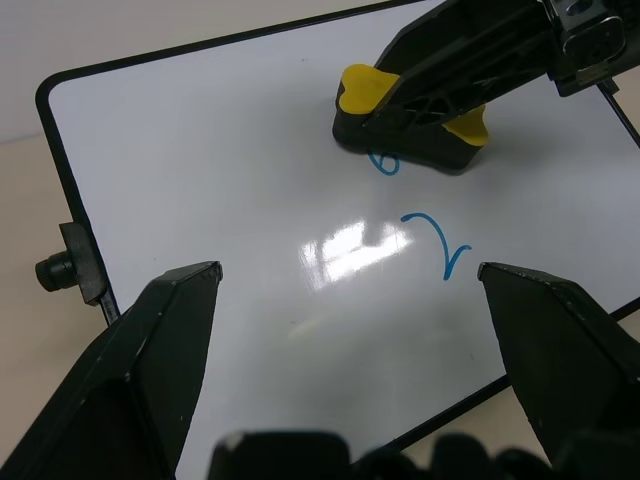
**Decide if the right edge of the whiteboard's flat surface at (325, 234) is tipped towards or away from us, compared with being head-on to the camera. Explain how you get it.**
Normal (right, down, forward): [0.13, -0.30, -0.94]
Result: Away from us

